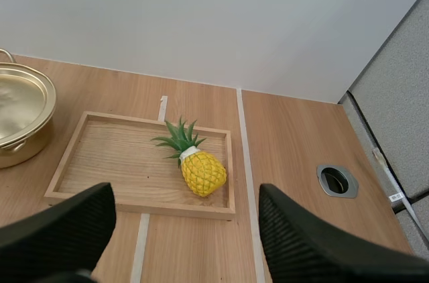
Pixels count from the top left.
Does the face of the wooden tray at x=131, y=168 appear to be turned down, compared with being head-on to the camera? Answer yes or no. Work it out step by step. Normal (right, down, forward): [0.20, -0.60, -0.78]
Result: no
